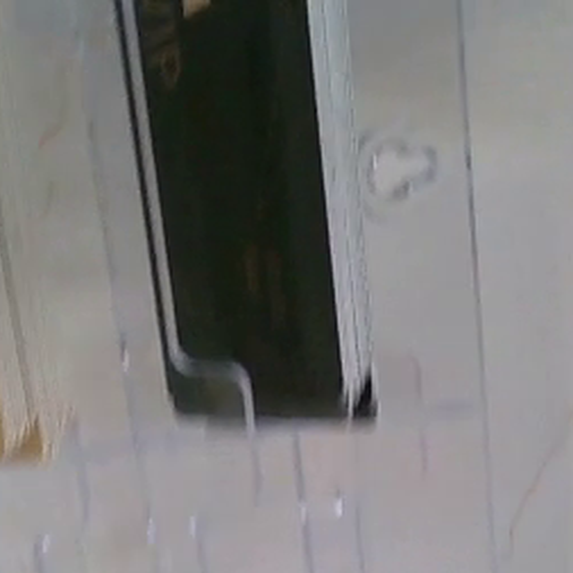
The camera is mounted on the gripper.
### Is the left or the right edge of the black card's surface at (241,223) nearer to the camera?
The right edge

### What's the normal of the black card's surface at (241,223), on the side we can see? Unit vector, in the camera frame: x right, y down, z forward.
(-0.52, 0.01, -0.86)

